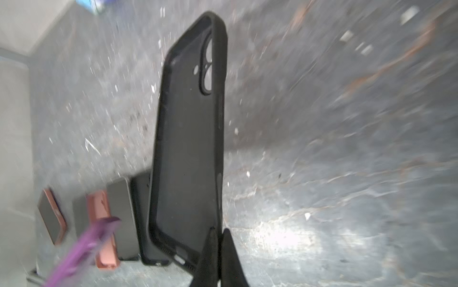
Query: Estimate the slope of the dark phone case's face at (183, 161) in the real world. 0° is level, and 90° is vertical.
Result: 16 degrees
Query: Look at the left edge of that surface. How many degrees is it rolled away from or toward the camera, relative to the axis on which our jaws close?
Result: 42 degrees away from the camera
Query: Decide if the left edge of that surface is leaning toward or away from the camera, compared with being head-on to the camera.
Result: Away from the camera
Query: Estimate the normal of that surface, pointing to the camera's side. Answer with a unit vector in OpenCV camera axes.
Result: x=-0.61, y=-0.10, z=-0.78
